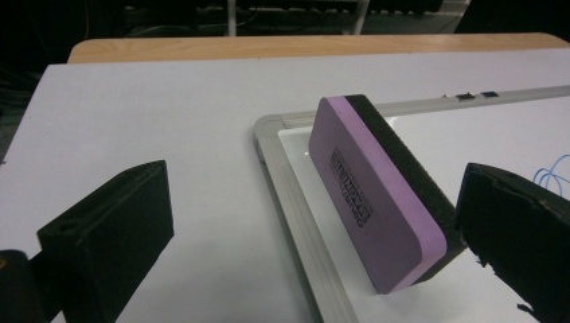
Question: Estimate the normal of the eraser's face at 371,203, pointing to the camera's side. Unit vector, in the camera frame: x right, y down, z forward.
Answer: x=-0.94, y=0.13, z=-0.32

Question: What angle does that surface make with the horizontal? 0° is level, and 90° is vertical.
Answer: 88 degrees

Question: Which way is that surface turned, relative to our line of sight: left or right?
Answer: left

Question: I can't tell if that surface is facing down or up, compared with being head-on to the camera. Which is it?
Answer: down

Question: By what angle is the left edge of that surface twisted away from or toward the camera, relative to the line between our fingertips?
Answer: 70 degrees away

